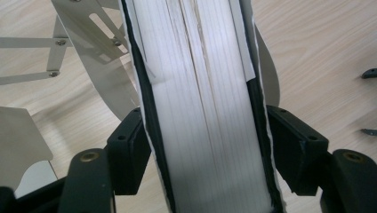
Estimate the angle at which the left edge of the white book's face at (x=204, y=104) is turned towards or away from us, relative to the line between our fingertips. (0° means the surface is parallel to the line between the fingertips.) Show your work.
Normal (right, down, forward): x=0.08, y=0.00, z=-1.00
Line between the fingertips: x=1.00, y=0.00, z=0.00
Result: 4° towards us
